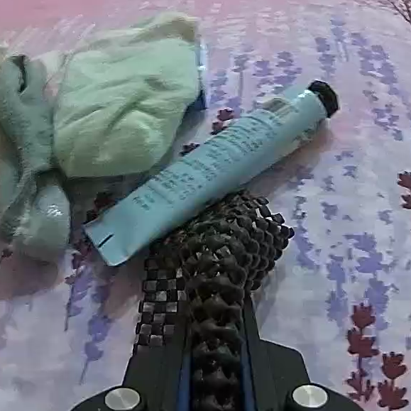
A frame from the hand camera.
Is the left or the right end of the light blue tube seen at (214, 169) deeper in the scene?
Right
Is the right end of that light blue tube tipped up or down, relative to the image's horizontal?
Up
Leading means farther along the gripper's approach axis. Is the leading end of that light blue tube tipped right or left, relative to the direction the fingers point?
Right
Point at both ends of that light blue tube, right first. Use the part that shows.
(332, 89) and (97, 250)
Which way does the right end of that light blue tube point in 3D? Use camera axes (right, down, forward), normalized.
[0.78, -0.56, 0.27]
